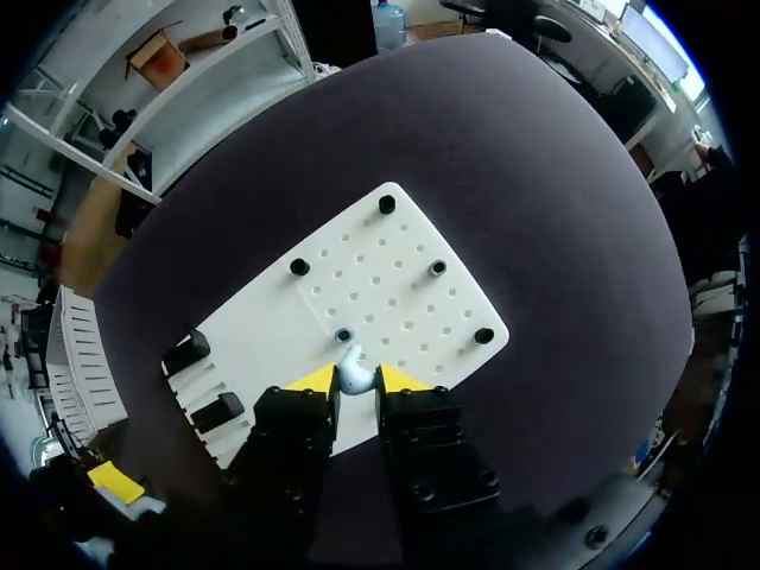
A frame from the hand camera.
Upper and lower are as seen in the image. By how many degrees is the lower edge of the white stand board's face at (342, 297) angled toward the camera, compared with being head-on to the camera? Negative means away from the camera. 4
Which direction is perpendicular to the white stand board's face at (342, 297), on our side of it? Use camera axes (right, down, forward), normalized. (-0.04, -0.12, -0.99)
